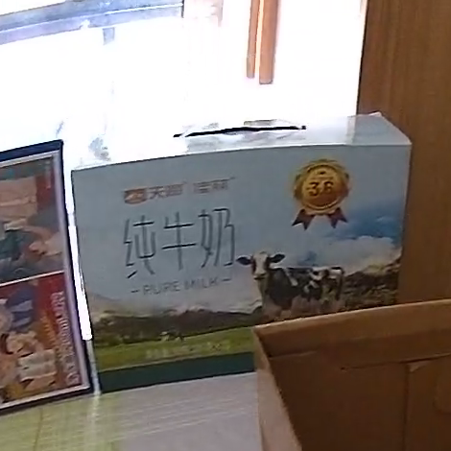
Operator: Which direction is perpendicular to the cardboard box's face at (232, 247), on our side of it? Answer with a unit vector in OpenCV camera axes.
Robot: (0.03, 0.30, -0.95)
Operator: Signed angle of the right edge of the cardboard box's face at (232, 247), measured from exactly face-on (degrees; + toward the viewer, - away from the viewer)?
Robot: -3
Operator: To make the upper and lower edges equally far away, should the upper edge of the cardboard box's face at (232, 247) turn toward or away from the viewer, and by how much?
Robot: Turn it away from the viewer by 19°
